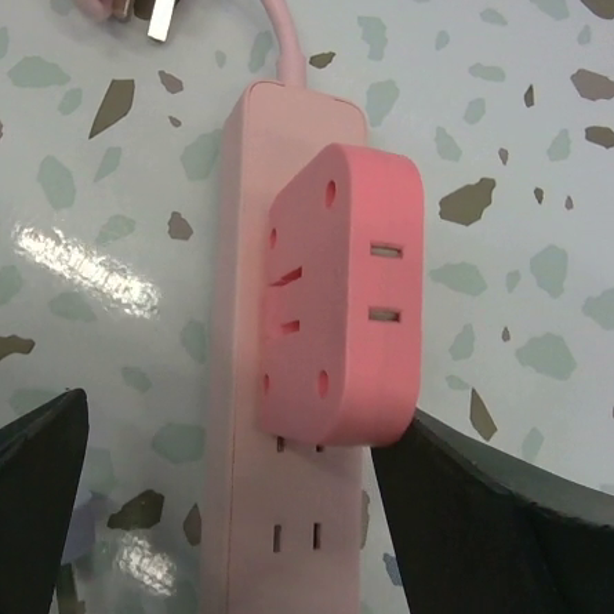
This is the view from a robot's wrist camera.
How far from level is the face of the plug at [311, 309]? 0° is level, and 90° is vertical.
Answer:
75 degrees.
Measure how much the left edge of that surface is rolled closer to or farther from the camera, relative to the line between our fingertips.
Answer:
73 degrees farther from the camera.
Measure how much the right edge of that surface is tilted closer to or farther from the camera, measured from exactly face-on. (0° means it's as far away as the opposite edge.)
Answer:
66 degrees closer to the camera.
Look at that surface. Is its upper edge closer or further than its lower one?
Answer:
Further.
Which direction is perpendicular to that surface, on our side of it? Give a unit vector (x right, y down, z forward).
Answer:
[-0.91, -0.09, -0.40]
